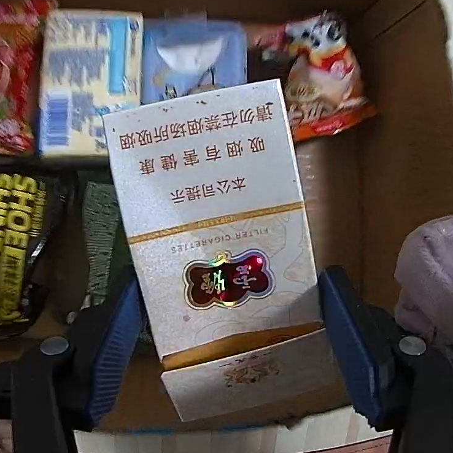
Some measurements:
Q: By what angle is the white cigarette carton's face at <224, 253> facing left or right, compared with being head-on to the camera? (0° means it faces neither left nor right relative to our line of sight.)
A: 5 degrees right
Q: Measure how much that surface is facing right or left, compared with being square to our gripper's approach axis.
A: 4 degrees right
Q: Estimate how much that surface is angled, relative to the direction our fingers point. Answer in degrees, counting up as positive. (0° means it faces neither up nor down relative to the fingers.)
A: 14
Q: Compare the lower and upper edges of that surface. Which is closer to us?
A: the upper edge
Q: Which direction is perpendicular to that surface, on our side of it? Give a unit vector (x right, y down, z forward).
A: [0.08, 0.17, -0.98]
